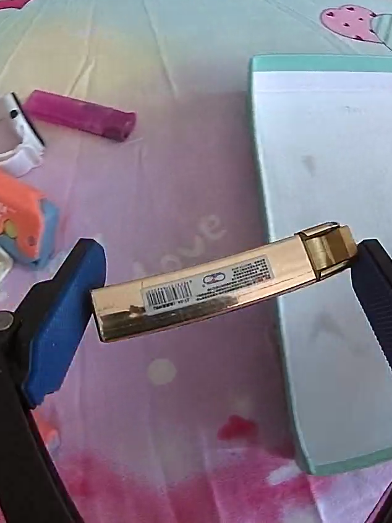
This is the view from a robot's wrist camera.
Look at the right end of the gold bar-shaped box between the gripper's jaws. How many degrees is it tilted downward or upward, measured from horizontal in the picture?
17° upward
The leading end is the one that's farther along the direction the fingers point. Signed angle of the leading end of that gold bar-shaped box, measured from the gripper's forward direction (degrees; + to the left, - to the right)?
-71
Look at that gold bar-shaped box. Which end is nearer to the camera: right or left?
the left end
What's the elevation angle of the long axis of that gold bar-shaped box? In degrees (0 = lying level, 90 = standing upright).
5°
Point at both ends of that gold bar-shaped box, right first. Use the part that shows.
(354,239) and (95,320)
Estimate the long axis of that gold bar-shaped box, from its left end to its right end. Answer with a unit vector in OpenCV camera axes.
[0.95, -0.27, 0.14]
